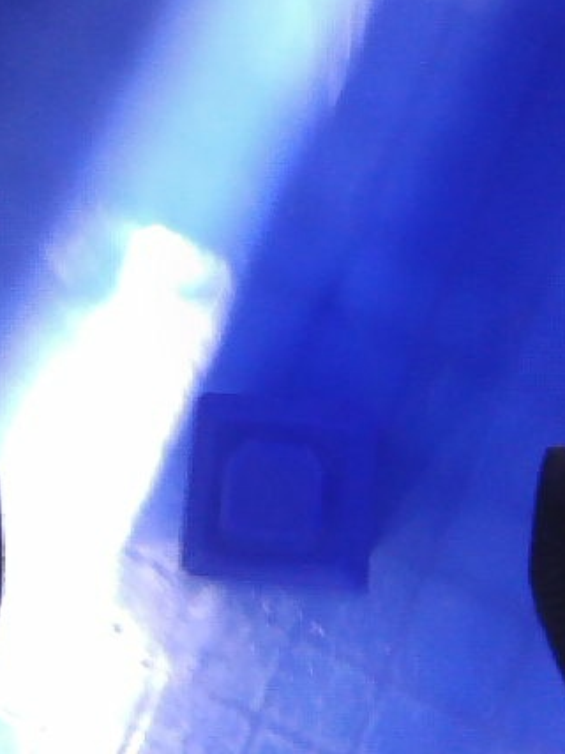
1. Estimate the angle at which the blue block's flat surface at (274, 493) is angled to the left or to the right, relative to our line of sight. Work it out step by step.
Normal (right, down, forward): (0.05, -0.16, -0.99)
Result: 3 degrees right.
